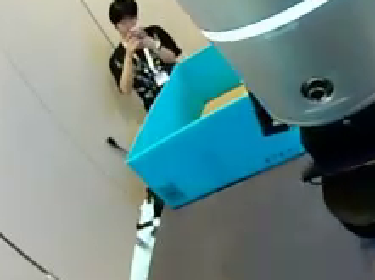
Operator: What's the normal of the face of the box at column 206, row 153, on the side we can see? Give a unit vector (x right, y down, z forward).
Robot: [-0.20, 0.64, -0.74]
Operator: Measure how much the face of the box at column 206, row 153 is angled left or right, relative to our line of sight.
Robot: left by 12°
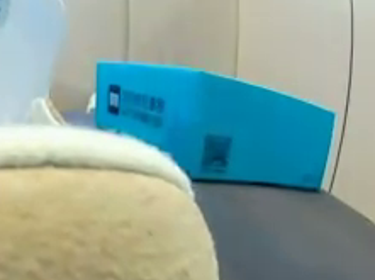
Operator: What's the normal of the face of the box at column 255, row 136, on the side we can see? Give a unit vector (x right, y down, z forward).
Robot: [0.53, 0.23, -0.81]
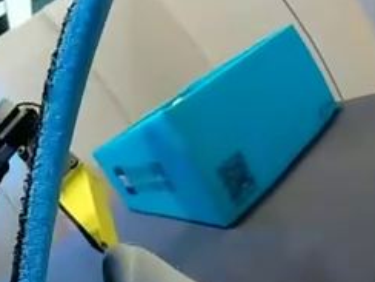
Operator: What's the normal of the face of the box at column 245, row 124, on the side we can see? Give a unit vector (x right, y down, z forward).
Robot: [0.48, -0.14, -0.87]
